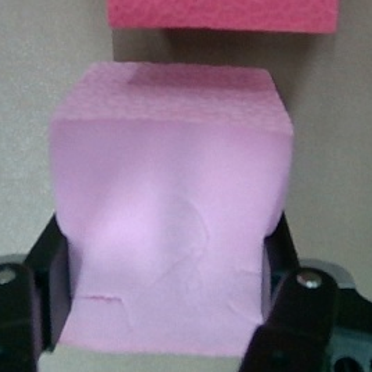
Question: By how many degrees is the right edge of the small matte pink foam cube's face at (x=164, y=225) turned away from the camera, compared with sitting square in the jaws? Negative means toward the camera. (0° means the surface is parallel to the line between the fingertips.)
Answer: 1

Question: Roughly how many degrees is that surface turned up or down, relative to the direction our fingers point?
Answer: Down by 7°.

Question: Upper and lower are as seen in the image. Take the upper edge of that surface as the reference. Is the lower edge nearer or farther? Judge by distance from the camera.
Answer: Farther.

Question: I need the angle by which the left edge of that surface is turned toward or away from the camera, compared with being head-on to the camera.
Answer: Away from the camera by 4°.

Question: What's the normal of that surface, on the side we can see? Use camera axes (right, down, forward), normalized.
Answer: [-0.02, 0.45, -0.89]

